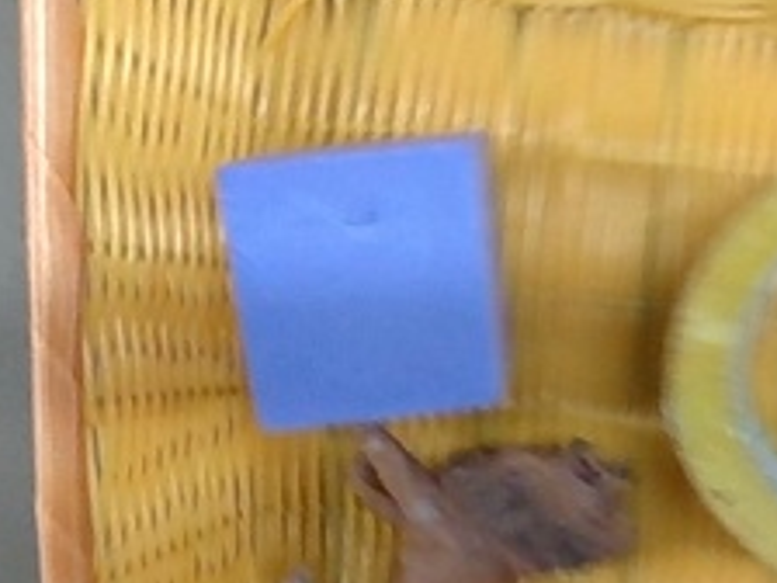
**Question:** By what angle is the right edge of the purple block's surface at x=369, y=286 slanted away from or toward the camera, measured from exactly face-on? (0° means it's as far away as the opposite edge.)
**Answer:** Toward the camera by 6°

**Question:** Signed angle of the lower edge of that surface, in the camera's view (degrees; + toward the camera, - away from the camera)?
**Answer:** -6

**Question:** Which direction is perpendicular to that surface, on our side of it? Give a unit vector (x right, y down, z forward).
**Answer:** x=-0.09, y=0.11, z=-0.99

